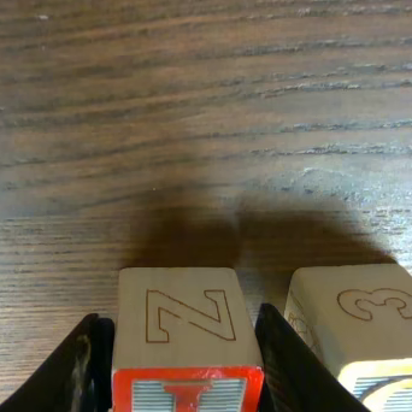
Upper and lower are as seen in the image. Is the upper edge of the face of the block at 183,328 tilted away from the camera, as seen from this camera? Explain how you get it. Normal (right, down, forward): x=0.07, y=-0.87, z=-0.49
Result: yep
